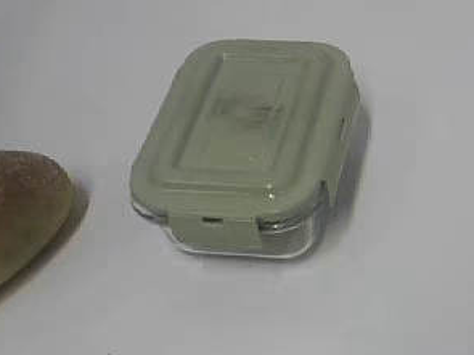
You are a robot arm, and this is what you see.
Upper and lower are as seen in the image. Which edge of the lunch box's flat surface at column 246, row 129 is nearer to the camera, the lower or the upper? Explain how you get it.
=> Normal (right, down, forward): [-0.21, -0.71, -0.67]
Result: lower
